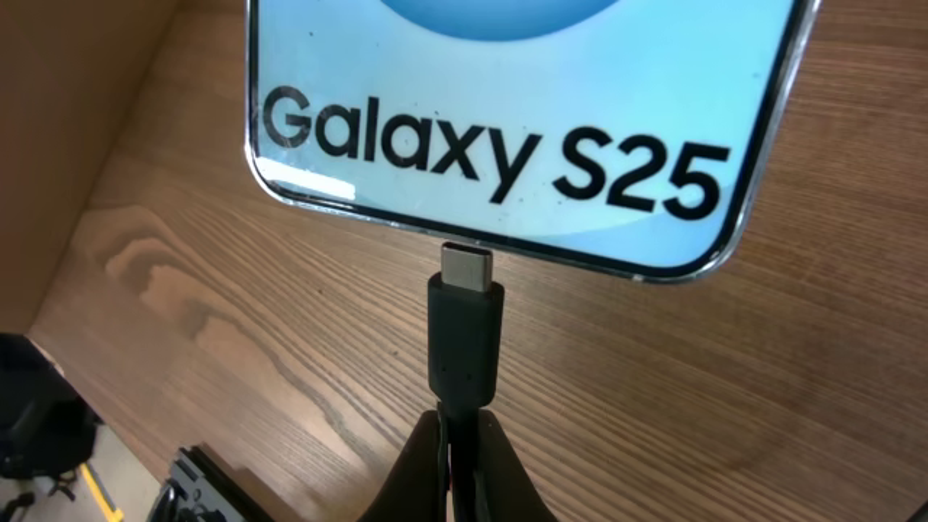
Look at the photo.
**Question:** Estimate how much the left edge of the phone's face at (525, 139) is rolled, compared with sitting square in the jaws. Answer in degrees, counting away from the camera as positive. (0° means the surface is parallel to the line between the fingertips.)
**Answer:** 18

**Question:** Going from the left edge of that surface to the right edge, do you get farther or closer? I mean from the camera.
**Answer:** closer

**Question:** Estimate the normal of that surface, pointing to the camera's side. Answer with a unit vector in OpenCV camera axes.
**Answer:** (-0.30, 0.21, -0.93)

